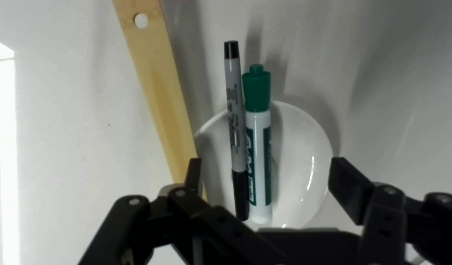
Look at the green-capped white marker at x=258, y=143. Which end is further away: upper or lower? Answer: lower
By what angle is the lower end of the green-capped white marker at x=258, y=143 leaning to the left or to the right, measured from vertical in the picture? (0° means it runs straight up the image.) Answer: 2 degrees right
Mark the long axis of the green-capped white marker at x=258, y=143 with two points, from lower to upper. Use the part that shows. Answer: x=262, y=223 and x=255, y=64
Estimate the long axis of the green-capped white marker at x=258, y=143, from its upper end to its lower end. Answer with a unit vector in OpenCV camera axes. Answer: [0.08, 0.94, 0.32]
